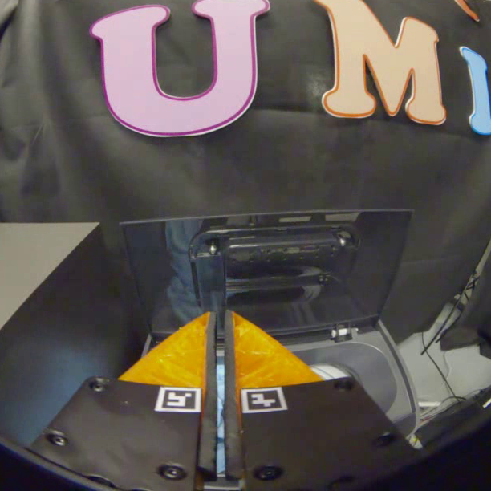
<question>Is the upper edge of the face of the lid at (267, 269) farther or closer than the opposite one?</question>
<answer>Closer.</answer>
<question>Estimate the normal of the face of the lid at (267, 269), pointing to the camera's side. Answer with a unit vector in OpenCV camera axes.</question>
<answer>[0.06, 0.49, -0.87]</answer>
